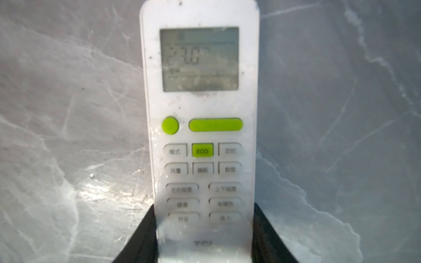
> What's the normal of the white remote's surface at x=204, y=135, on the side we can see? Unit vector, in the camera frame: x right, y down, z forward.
x=0.04, y=0.16, z=-0.99
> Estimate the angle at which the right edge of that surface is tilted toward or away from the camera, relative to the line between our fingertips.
0°.
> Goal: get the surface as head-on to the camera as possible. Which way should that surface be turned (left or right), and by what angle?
0°.
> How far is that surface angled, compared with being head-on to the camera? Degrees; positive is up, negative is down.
-11
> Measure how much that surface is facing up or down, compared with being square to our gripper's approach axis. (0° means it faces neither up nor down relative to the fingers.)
19° up.
